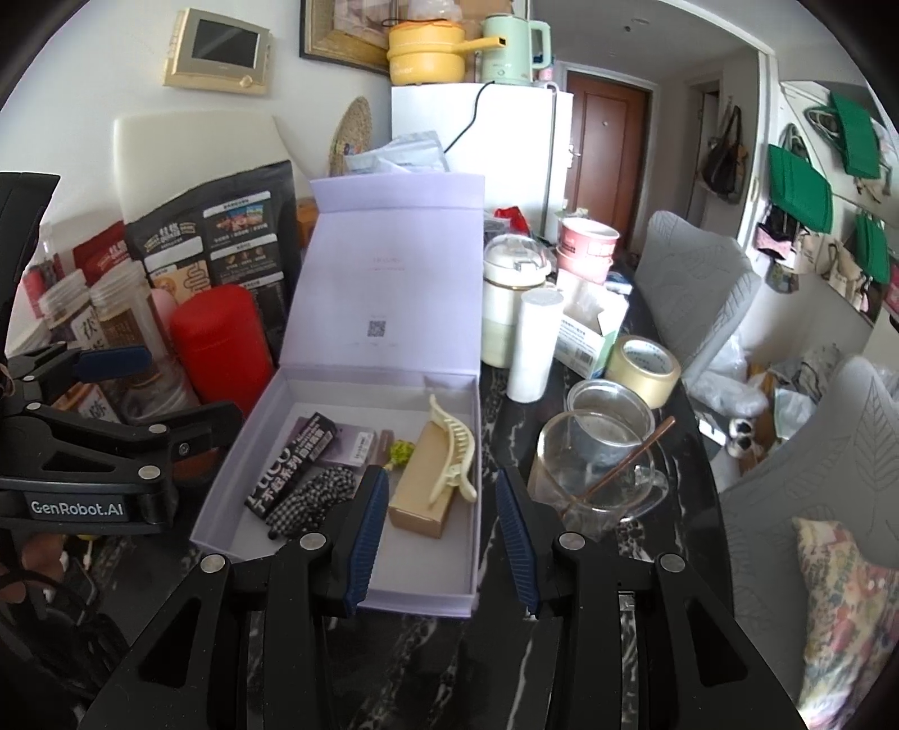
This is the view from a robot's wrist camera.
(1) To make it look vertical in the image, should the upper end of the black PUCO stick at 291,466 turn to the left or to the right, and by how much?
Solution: turn it 39 degrees left
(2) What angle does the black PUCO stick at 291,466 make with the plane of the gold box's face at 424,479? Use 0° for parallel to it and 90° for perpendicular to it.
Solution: 9 degrees
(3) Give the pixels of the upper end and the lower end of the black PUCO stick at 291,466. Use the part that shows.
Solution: 329,419 and 254,513
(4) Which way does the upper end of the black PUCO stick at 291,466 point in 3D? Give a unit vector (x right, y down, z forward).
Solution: [0.47, -0.65, 0.59]
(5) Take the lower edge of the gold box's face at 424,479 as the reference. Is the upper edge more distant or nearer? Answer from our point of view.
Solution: more distant
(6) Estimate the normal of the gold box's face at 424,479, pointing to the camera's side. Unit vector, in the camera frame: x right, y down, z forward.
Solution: [0.01, -0.79, -0.62]
